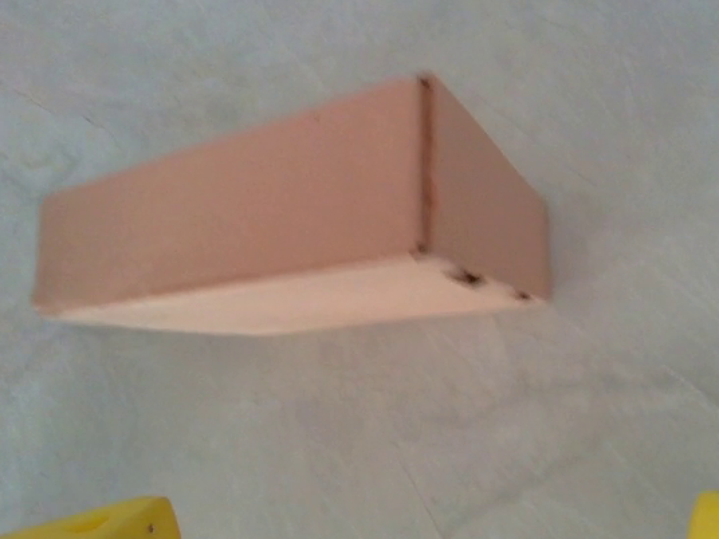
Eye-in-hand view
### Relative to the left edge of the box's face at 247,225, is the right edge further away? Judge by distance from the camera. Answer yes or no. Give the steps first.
Normal (right, down, forward): [-0.56, -0.16, -0.81]
Result: no

